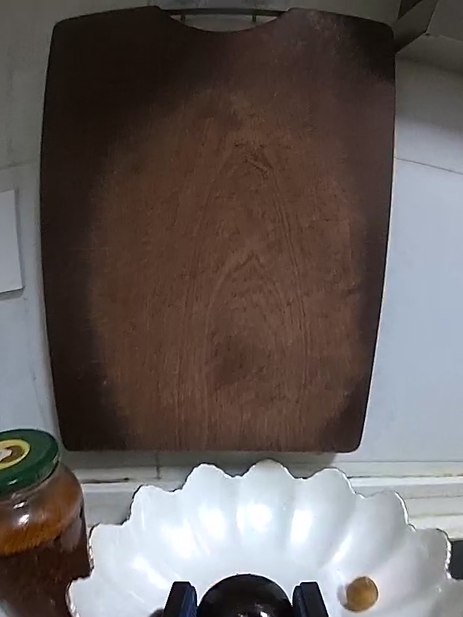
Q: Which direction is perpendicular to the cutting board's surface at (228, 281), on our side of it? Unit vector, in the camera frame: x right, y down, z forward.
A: x=0.03, y=0.17, z=-0.99
